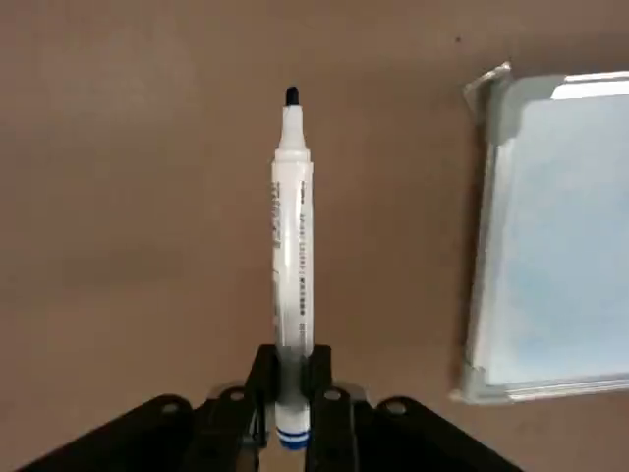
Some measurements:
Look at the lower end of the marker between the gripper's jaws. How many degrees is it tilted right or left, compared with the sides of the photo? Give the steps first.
Ends: lower x=291, y=449; upper x=293, y=87
Result: 0°
